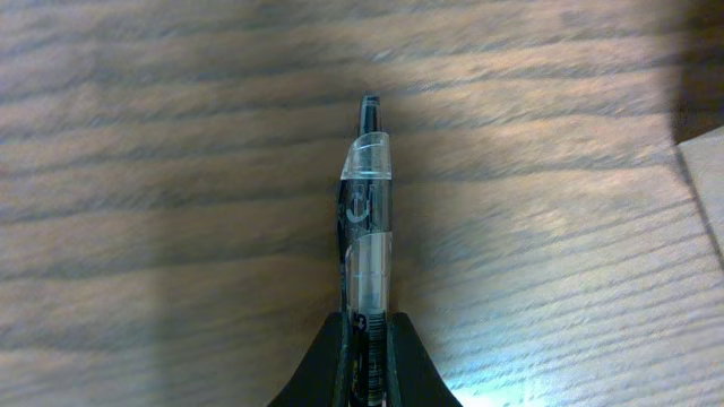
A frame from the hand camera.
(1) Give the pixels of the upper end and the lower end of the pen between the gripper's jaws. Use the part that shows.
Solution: <367, 95> and <366, 406>
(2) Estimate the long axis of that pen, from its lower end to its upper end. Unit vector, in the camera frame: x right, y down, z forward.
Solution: [0.01, -0.99, 0.14]
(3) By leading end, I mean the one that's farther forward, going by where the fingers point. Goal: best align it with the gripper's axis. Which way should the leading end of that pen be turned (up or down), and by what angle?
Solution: Turn it down by 56°.
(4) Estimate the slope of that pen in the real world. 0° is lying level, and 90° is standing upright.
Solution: 7°.
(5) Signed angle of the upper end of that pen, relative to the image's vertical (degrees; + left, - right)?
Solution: 0
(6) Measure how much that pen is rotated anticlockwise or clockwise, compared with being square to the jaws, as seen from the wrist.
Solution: 0°.
